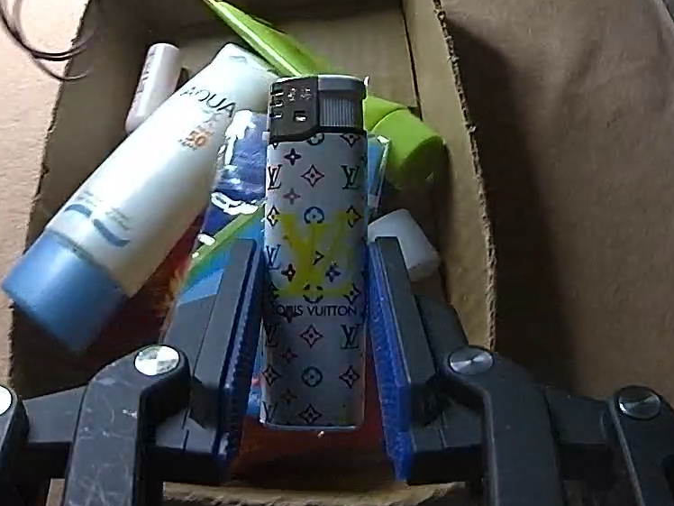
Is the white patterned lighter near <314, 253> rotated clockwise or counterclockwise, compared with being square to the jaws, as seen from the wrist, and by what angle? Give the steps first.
Ends: upper <313, 76>; lower <316, 429>
Axis, lower to upper (right, down, forward): x=-0.02, y=-1.00, z=0.05
Fingers: x=-0.04, y=-0.49, z=0.87
Result: Counterclockwise by 1 degree.
